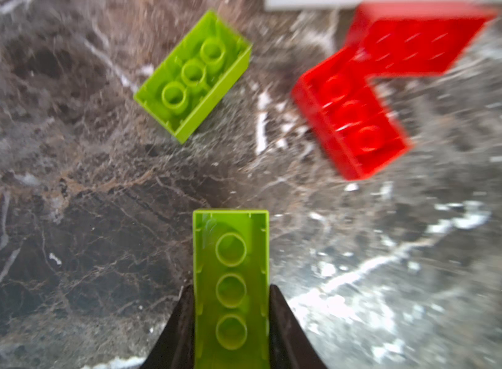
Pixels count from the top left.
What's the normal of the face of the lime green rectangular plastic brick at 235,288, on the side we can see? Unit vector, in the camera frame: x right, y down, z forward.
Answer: (0.09, -0.09, -0.99)
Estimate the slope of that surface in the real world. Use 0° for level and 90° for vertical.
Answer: 2 degrees
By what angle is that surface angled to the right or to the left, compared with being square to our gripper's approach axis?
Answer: 1 degree to the left
